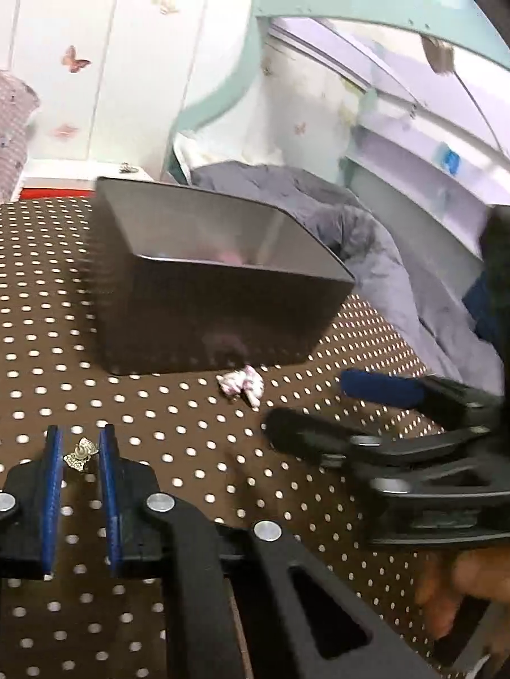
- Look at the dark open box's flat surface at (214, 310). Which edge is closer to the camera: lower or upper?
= Upper
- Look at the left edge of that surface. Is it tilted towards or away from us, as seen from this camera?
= Towards
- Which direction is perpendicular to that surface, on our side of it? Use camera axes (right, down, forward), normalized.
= [0.45, 0.71, -0.55]
